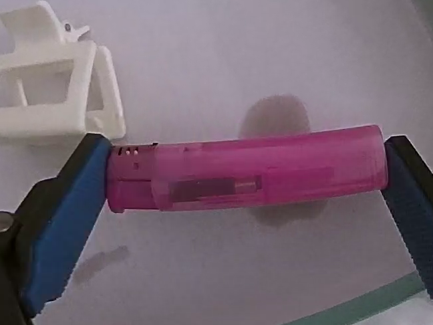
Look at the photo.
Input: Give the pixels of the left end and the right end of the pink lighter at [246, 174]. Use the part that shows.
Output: [105, 179] and [385, 156]
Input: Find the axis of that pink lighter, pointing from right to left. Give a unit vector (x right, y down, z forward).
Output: [-0.99, 0.07, 0.11]
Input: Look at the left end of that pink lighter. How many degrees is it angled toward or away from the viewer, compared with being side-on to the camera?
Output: away by 3 degrees
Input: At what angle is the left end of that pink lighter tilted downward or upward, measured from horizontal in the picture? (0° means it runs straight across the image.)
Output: down by 5 degrees
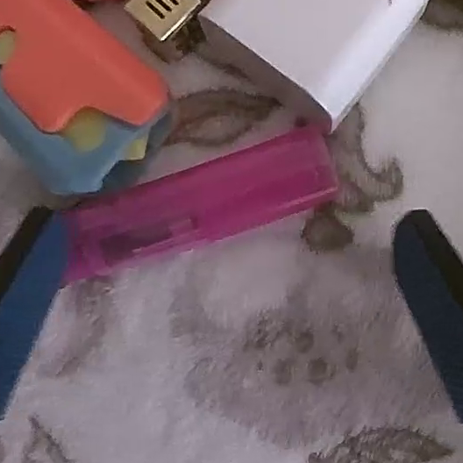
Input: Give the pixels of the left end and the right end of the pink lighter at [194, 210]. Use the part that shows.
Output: [54, 253] and [333, 161]
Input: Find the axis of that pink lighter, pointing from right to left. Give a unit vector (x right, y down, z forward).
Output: [-0.94, 0.32, 0.10]
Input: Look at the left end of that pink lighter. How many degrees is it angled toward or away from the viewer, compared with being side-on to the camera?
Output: away by 10 degrees
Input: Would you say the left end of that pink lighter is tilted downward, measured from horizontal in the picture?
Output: yep
